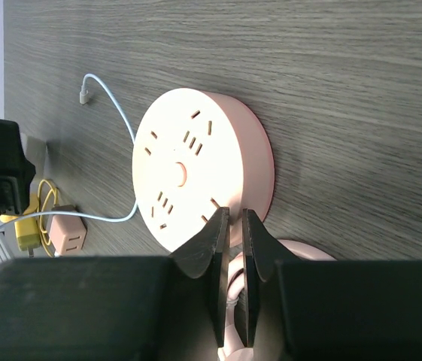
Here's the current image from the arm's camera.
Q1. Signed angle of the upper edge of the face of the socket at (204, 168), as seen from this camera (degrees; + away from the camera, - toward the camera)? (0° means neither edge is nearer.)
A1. -4

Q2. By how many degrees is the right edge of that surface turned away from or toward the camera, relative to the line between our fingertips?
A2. toward by 38 degrees

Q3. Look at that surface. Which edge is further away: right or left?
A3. left

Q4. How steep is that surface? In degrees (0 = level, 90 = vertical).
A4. 2 degrees

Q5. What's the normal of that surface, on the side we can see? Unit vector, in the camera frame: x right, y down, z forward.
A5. [-0.70, 0.08, -0.71]

